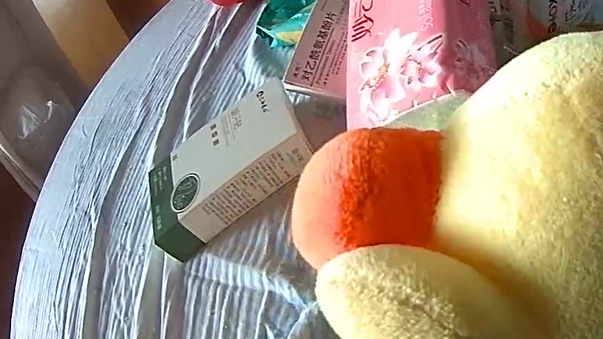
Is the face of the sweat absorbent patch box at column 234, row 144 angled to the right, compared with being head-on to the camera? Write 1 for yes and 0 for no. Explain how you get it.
Normal (right, down, forward): [-0.45, -0.54, -0.71]
Result: 0
